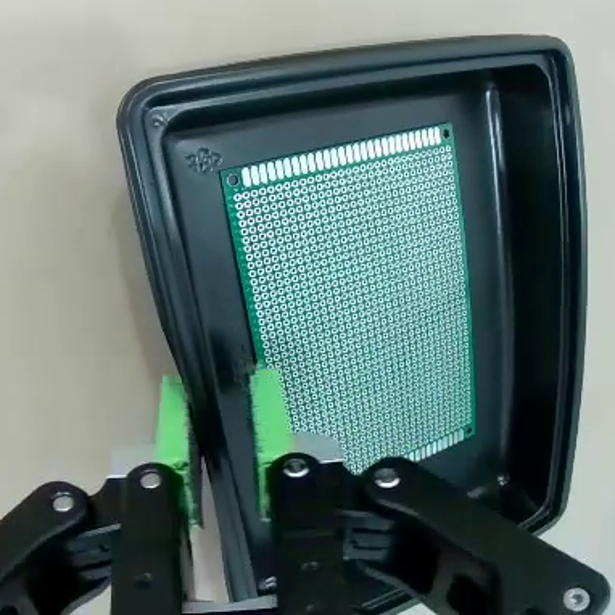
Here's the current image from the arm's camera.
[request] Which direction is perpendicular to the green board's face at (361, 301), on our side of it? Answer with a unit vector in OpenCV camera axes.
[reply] (0.42, 0.28, -0.87)
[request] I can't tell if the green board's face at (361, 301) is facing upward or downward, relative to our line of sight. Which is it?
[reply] down
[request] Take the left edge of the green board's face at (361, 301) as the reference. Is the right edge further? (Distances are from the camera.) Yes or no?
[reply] yes
